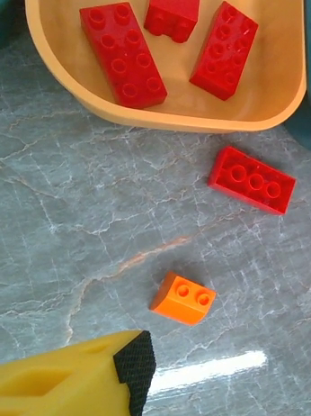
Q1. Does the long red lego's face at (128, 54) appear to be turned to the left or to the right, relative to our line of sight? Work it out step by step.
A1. Normal (right, down, forward): [0.16, -0.03, -0.99]
Result: Right.

